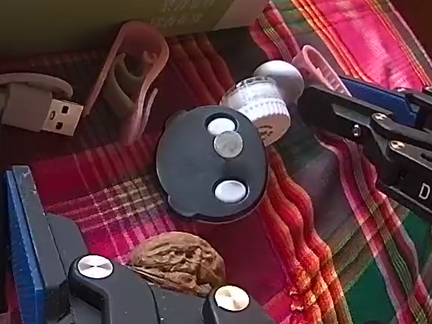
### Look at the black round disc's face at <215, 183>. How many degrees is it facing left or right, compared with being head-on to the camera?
12 degrees right

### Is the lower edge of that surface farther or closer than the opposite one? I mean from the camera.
closer

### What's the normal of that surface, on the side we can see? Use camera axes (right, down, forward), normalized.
x=0.18, y=-0.44, z=-0.88

